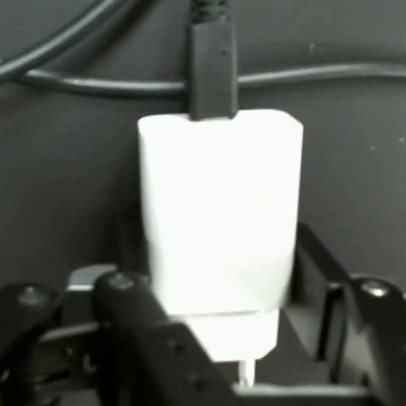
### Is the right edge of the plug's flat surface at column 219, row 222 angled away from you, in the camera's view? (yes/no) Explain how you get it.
Normal (right, down, forward): [0.17, 0.29, -0.94]
Result: Yes

